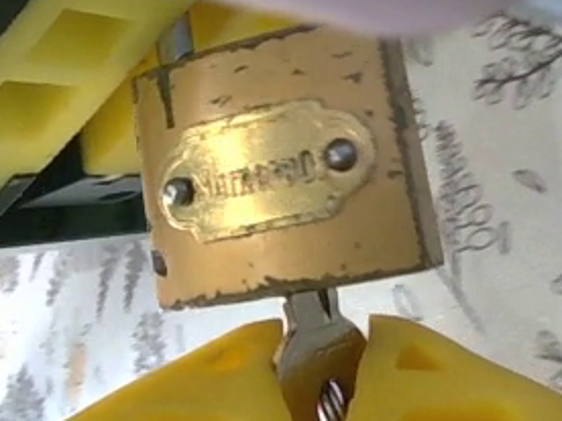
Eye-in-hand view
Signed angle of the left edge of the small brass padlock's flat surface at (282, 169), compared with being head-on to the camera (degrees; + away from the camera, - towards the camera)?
20
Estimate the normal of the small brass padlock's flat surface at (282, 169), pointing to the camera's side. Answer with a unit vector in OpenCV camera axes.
[-0.35, 0.10, -0.93]
